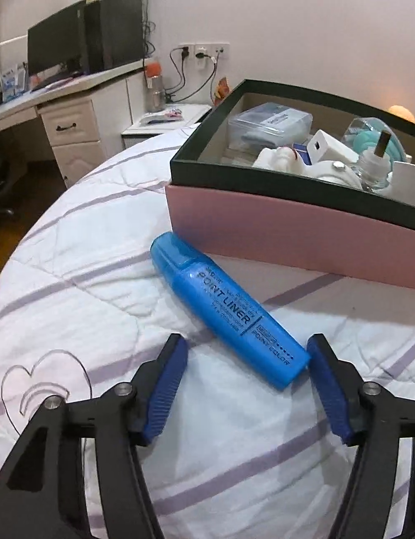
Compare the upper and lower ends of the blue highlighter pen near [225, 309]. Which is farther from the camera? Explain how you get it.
Ends: lower [294, 378]; upper [158, 236]
Axis, upper to lower (right, down, forward): x=0.62, y=0.63, z=-0.46
Result: the upper end
